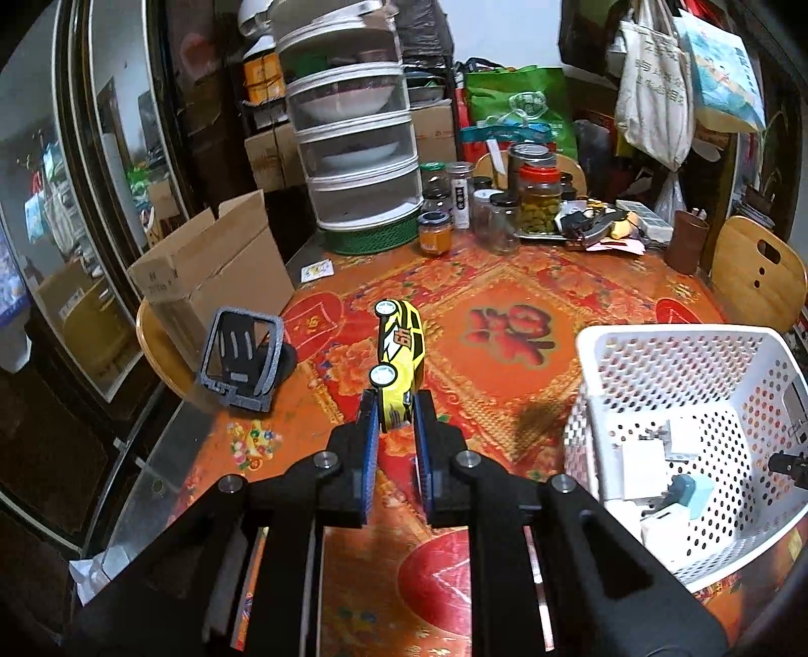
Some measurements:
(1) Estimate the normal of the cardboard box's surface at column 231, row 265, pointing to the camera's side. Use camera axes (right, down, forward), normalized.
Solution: x=0.98, y=0.02, z=-0.20
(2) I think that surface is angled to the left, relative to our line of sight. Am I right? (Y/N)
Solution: N
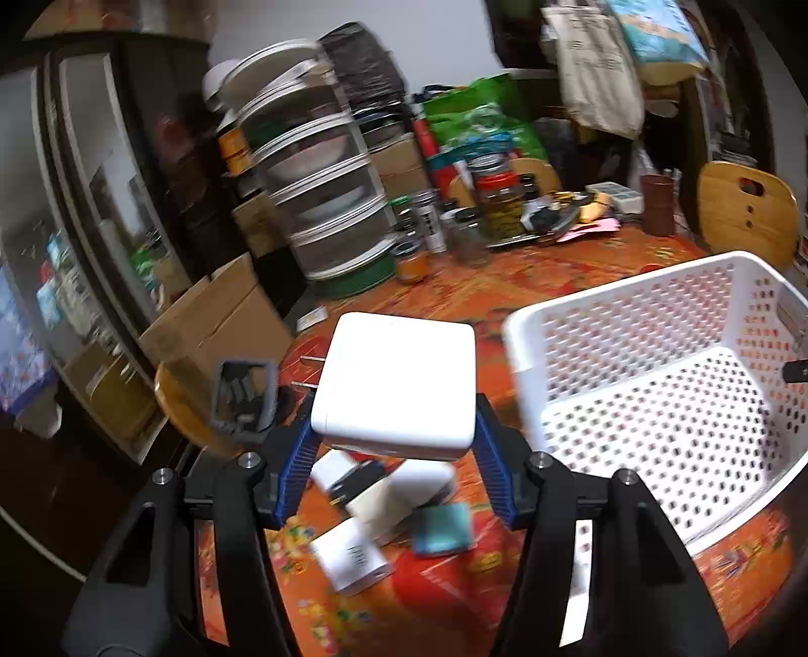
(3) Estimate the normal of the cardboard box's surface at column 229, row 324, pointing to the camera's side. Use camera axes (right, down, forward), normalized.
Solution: x=0.94, y=-0.20, z=-0.27
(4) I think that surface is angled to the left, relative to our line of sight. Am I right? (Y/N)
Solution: N
